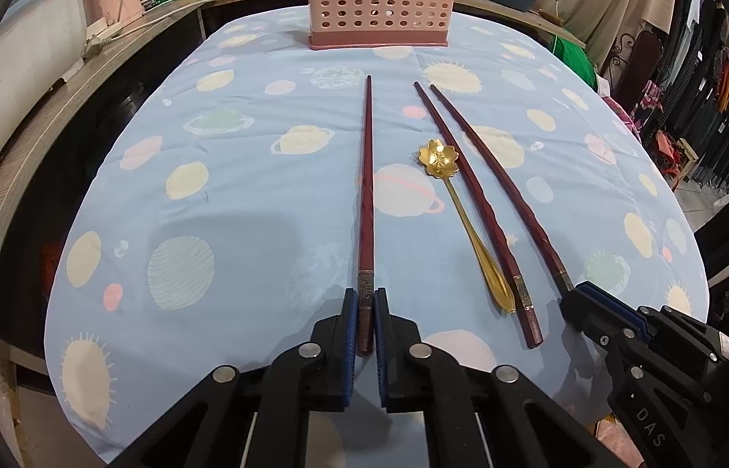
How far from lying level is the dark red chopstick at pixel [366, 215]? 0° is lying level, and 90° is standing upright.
1°
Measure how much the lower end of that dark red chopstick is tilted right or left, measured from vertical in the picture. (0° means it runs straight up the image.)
left by 1°
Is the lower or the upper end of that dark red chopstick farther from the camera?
the upper end
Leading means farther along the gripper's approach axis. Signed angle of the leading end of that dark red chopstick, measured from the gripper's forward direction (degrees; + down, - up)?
-40
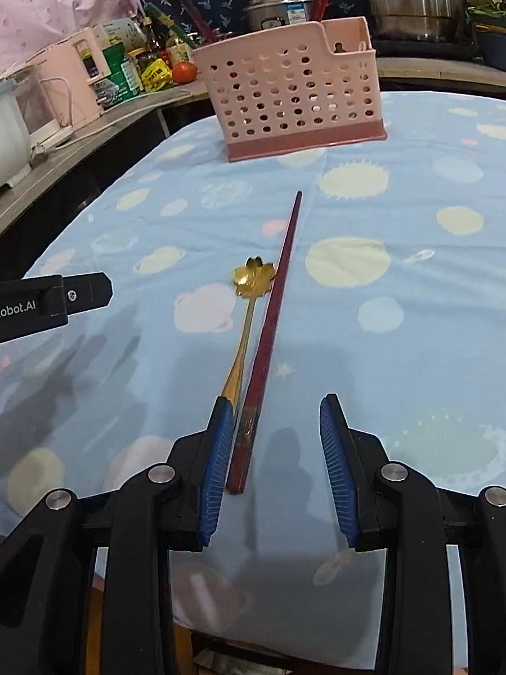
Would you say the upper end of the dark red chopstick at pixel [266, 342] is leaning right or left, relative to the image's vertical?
right
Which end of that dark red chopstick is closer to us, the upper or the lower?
the lower end
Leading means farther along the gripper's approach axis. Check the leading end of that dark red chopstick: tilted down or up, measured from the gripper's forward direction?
up
